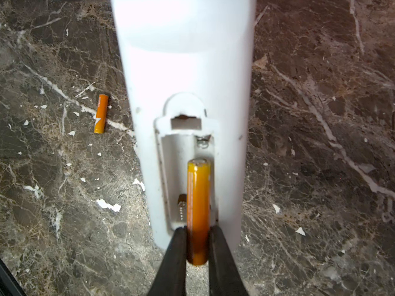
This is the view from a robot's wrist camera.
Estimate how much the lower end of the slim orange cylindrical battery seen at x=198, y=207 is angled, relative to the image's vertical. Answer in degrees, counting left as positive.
0
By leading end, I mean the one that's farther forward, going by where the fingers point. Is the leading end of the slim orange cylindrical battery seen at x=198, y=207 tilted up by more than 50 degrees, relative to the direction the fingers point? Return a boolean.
True
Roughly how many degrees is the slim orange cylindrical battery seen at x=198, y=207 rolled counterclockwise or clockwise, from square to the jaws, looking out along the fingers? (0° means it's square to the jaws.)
0 degrees
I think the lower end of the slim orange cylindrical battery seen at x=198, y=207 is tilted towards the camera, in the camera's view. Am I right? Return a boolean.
False
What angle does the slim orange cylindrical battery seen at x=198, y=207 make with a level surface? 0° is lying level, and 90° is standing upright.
16 degrees
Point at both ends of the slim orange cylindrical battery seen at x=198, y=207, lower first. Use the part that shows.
x=197, y=265 and x=198, y=158
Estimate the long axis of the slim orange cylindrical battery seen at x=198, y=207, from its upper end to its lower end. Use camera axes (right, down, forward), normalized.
x=0.00, y=0.96, z=0.27
